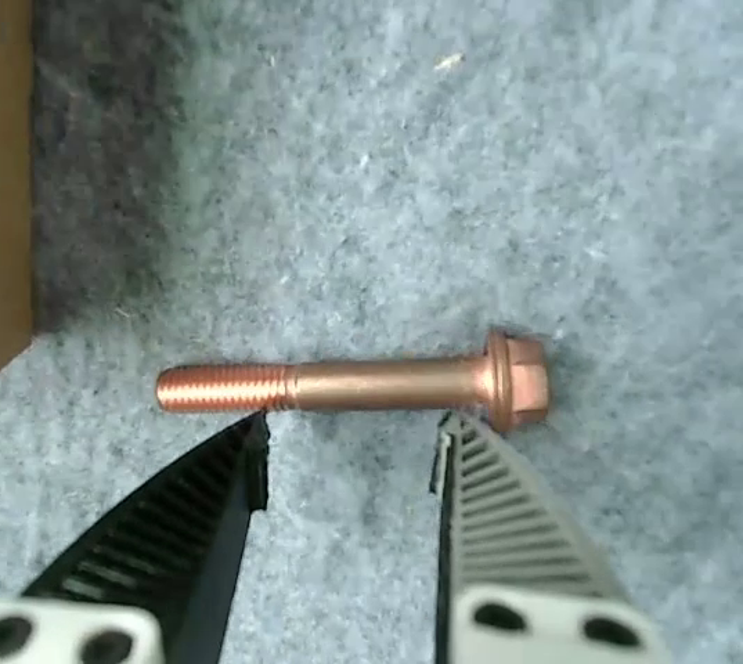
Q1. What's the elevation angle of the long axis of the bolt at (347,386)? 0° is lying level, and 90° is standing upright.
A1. 2°

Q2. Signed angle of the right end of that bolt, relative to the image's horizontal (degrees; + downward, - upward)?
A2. -1

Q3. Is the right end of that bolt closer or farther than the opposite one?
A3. closer

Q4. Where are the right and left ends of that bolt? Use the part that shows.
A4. (548,382) and (155,391)

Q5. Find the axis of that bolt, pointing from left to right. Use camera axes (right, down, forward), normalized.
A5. (1.00, -0.04, -0.09)

